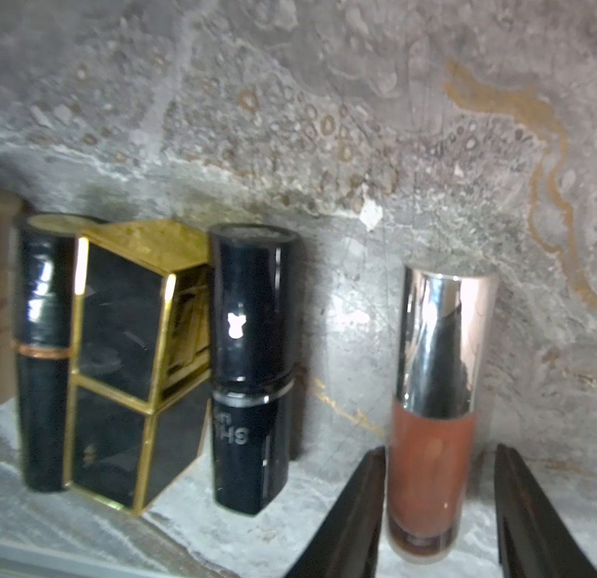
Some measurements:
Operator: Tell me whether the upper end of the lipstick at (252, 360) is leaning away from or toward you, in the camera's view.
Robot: toward me
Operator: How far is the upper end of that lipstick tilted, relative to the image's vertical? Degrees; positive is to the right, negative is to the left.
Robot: 3
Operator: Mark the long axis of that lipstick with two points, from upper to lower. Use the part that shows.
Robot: (259, 225) and (245, 517)
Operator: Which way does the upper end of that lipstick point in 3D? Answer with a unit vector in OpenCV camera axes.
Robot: x=0.07, y=-0.94, z=-0.33
